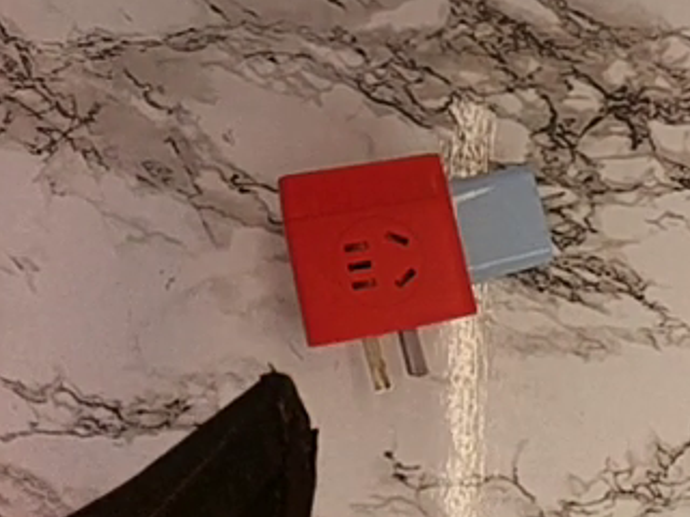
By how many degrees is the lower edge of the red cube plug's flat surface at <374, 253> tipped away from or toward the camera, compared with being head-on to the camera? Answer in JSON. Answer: {"direction": "toward", "degrees": 7}
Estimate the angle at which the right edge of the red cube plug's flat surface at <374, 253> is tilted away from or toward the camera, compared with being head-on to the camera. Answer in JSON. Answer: {"direction": "away", "degrees": 3}
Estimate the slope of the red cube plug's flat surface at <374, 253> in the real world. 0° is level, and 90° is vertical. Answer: 0 degrees.
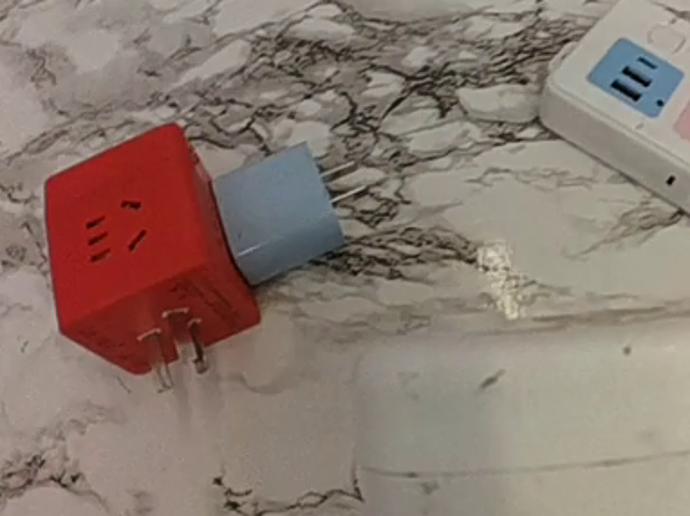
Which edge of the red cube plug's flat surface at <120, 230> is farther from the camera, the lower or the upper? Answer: Upper.
